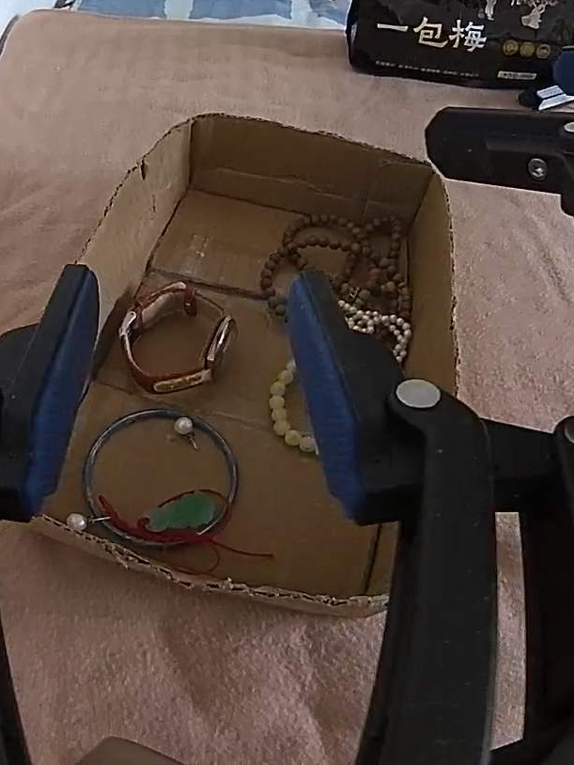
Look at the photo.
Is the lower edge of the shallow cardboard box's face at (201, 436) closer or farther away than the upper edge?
Closer
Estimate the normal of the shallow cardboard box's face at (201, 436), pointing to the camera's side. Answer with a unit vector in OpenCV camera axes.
[0.16, -0.49, -0.86]
